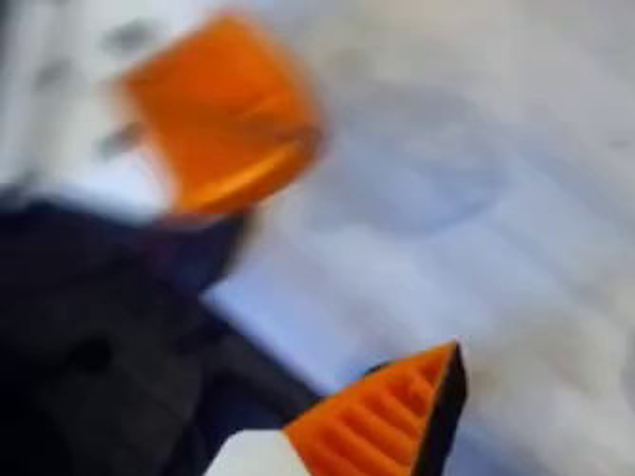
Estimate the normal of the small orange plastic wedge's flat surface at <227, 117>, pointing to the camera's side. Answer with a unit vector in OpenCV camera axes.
[-0.34, -0.11, -0.93]

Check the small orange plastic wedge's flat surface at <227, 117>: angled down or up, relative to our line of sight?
Up

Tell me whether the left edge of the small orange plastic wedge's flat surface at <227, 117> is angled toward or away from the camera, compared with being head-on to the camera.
Away from the camera

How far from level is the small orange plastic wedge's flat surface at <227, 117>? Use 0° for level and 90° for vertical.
18 deg

